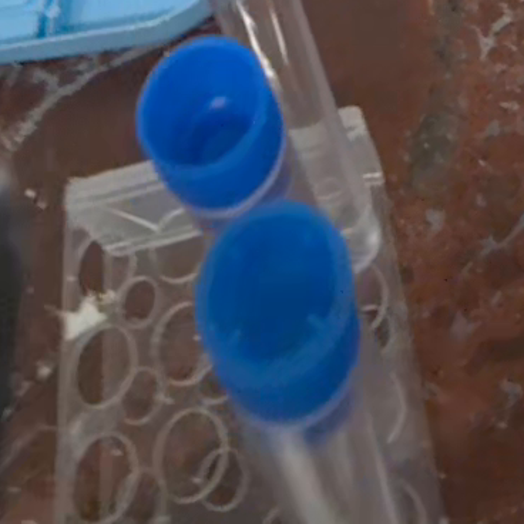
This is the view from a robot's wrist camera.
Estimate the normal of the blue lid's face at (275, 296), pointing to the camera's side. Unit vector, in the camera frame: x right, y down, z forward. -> (-0.17, -0.22, -0.96)
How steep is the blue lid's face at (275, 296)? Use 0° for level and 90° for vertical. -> 5°.
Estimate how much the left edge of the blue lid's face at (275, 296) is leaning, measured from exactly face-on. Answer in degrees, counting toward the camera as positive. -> -9
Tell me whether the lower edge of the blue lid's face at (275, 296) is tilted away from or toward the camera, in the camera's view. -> Toward.
